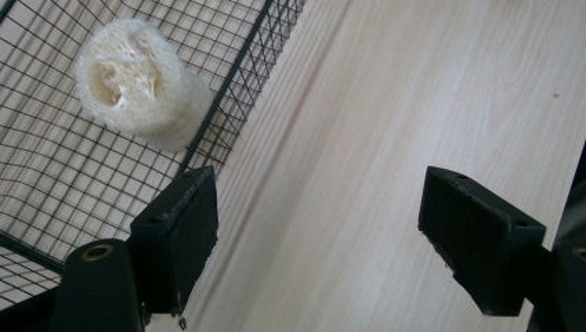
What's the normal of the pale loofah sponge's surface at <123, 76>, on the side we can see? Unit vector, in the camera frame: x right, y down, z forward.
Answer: [0.00, 0.13, -0.99]
